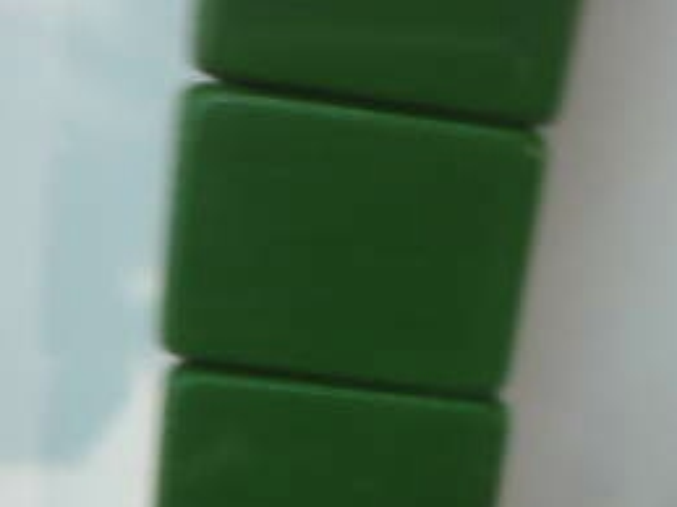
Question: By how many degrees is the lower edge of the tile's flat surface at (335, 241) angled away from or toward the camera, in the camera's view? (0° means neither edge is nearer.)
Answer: 6° away from the camera

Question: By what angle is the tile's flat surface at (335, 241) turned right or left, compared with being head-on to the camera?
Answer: 5° left

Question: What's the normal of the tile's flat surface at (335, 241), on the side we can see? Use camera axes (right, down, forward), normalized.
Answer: (-0.08, 0.12, -0.99)

